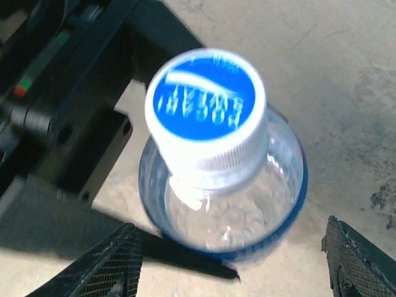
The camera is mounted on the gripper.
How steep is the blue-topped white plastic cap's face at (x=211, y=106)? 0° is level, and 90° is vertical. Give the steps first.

Normal (right, down, forward): [-0.06, -0.37, -0.93]
Up: [-0.14, -0.43, -0.89]
Result: 6 deg

